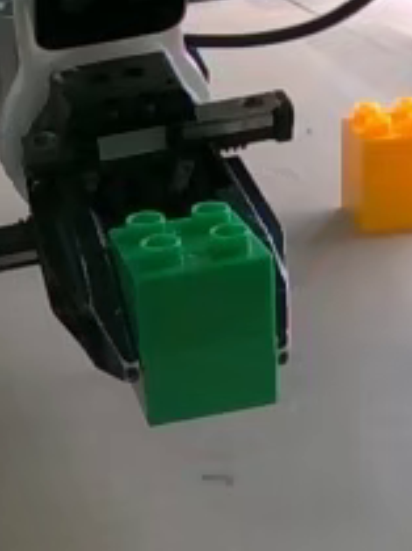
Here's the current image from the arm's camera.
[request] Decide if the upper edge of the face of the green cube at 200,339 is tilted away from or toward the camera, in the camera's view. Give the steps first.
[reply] Normal (right, down, forward): (0.20, 0.41, -0.89)
Result: Toward
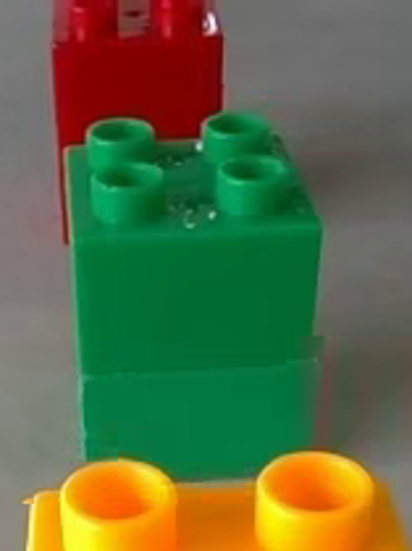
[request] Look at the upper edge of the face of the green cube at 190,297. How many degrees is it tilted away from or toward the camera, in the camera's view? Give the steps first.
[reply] Normal (right, down, forward): (0.09, 0.42, -0.90)
Result: 26 degrees toward
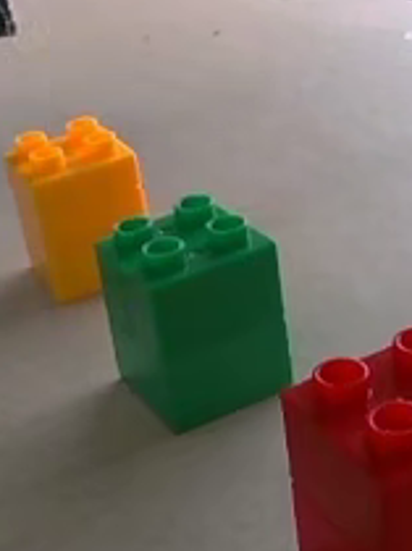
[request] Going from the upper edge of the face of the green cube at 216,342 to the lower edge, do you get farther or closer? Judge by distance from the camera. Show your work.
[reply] Normal (right, down, forward): (0.43, 0.31, -0.85)
Result: Farther
